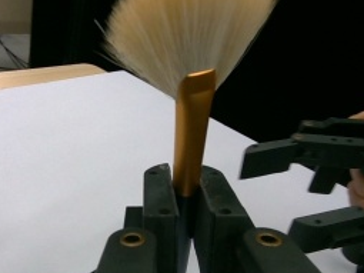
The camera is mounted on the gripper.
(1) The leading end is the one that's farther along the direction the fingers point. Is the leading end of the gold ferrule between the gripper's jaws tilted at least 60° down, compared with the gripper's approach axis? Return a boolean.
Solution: true
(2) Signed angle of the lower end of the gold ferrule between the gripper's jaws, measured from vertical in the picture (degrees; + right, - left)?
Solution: -5
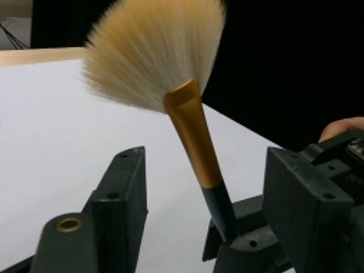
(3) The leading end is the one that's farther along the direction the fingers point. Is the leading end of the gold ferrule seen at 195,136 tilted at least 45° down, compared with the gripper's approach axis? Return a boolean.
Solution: true
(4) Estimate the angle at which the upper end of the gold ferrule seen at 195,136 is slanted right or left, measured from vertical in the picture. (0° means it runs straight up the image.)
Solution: left by 20°
